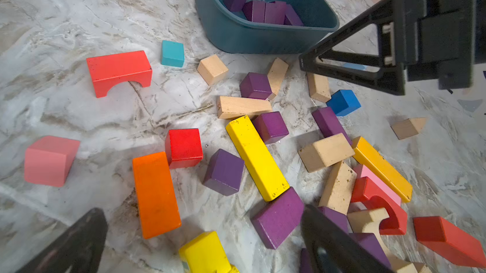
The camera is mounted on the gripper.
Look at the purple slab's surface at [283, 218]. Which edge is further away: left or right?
The right edge
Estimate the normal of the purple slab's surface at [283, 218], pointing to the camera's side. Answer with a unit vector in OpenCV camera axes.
(0.42, -0.39, -0.82)
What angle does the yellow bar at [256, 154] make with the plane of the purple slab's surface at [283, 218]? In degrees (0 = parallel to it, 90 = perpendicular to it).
5 degrees
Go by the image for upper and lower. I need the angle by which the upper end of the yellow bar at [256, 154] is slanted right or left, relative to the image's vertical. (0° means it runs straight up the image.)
28 degrees left
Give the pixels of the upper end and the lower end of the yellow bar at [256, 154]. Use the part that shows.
[236, 118] and [278, 196]
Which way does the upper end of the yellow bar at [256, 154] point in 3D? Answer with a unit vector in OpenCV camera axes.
(-0.48, -0.87, 0.07)
